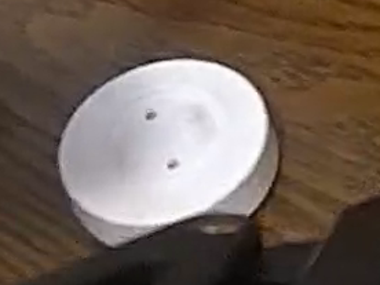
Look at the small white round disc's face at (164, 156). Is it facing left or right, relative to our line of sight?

Left.

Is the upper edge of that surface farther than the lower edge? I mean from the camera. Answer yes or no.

Yes.

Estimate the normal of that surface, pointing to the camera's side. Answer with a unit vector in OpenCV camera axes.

(-0.28, -0.65, -0.71)

